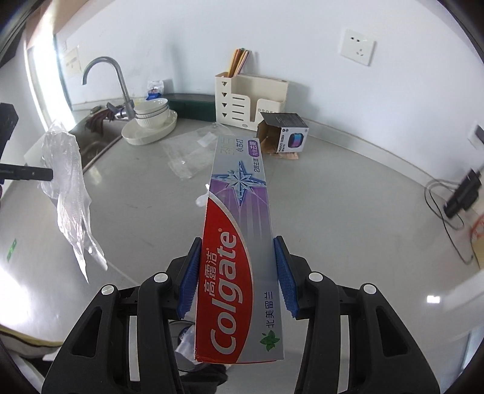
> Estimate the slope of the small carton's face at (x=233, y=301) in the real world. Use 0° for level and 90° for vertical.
9°.
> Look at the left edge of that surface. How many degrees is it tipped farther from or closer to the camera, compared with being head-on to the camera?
8° closer to the camera.
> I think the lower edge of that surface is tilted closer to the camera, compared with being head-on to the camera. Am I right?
Yes.
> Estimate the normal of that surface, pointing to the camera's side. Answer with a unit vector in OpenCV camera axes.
x=0.19, y=-0.66, z=-0.73
